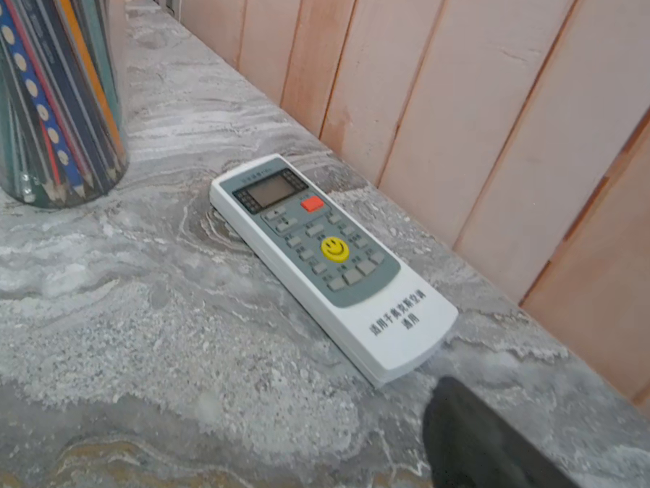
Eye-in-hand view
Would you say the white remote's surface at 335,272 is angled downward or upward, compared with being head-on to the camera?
up
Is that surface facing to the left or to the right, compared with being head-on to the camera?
right
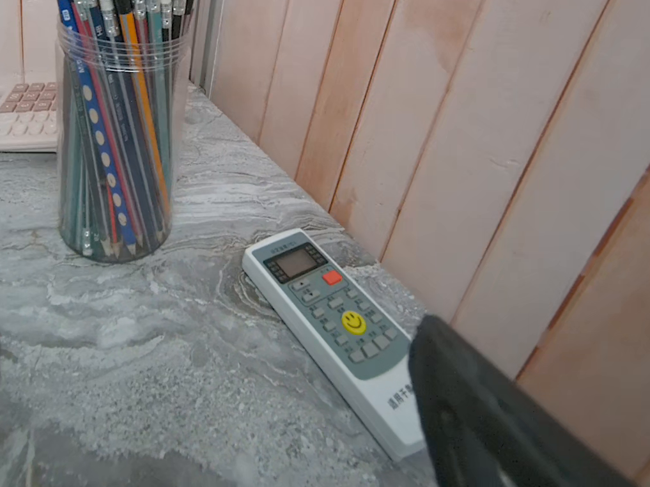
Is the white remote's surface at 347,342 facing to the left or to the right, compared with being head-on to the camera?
right
